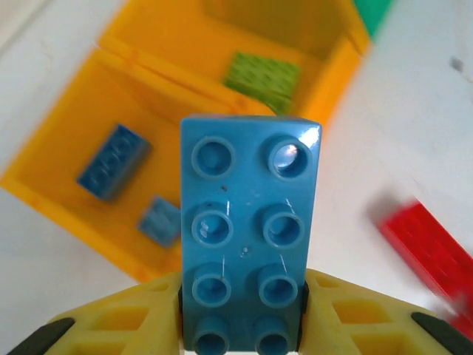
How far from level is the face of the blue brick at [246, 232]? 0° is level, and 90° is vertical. 27°.
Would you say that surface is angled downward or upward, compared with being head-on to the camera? Downward.
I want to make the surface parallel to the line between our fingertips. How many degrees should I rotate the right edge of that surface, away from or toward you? Turn it 3° toward me.
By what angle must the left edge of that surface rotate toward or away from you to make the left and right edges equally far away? Turn it 4° away from me.
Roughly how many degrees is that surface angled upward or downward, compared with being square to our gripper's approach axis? 14° upward.
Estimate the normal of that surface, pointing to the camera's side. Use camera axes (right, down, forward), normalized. [0.03, 0.20, -0.98]
